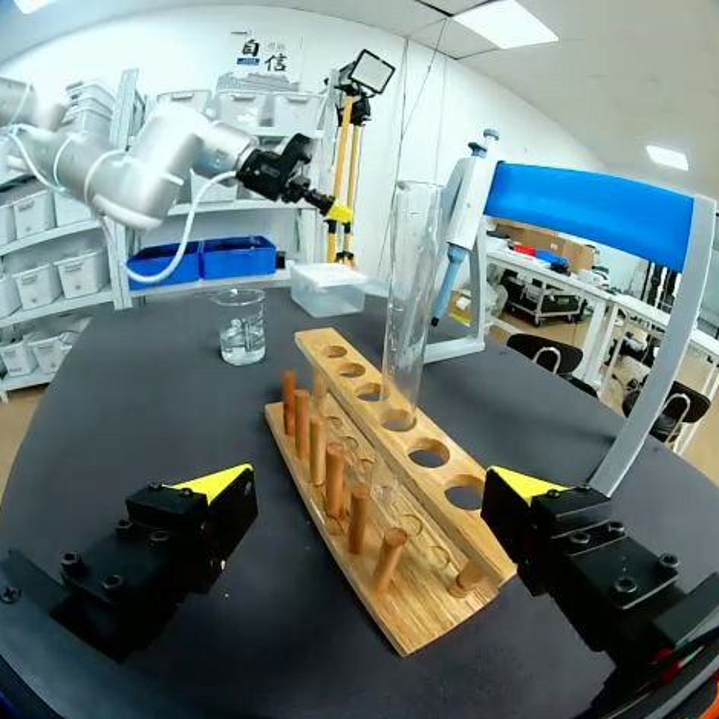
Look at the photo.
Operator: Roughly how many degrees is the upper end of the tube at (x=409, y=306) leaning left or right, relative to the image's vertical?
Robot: 6 degrees right.
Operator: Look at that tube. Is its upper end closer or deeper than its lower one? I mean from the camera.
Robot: Closer.
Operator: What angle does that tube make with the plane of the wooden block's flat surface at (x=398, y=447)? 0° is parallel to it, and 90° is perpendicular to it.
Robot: 90 degrees.
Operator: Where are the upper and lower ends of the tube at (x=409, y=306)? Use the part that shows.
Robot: (x=421, y=182) and (x=393, y=430)
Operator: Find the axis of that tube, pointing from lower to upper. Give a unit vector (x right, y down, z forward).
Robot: (0.04, -0.88, -0.48)
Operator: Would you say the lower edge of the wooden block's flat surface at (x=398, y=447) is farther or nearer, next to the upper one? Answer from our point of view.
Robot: Nearer.
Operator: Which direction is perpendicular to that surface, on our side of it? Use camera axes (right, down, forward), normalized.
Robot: (0.05, -0.88, -0.48)
